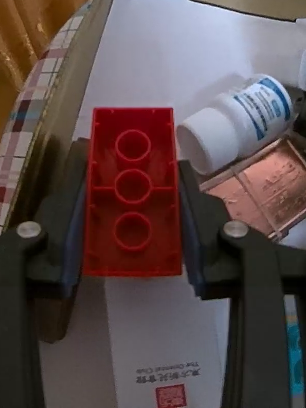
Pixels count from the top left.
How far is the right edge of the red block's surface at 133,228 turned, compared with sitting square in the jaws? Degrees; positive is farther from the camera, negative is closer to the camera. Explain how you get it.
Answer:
Normal (right, down, forward): (0.05, -0.26, -0.97)
Line between the fingertips: (1.00, -0.01, 0.08)
Result: -1
